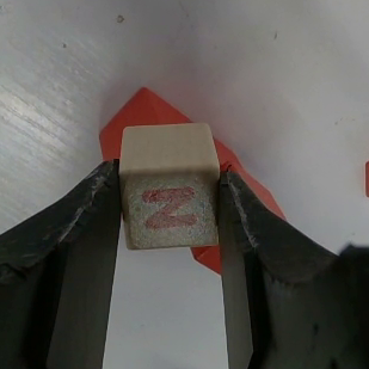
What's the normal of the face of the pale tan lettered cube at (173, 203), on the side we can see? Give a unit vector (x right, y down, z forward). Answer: x=0.10, y=0.53, z=-0.84
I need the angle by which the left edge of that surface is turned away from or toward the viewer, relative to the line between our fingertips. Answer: toward the viewer by 7°
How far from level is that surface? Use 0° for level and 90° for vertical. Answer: 12°
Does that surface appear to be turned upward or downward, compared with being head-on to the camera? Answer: downward
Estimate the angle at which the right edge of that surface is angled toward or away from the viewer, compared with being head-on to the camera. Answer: away from the viewer by 5°
